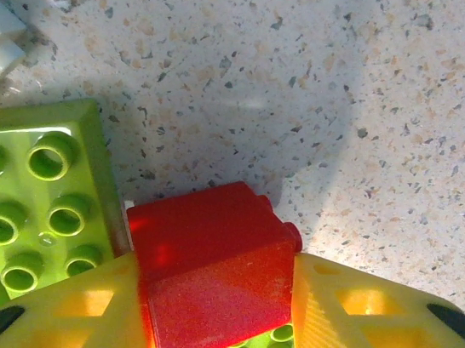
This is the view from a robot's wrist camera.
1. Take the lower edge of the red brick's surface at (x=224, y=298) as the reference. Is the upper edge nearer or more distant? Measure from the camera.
Nearer
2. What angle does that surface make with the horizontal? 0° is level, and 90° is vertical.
11 degrees
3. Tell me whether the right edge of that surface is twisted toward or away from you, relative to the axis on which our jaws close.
Away from me
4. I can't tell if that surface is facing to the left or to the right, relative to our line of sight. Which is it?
To the right
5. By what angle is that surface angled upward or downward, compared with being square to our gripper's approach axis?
Upward by 7 degrees
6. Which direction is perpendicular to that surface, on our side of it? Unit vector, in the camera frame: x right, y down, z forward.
[0.34, 0.38, -0.86]
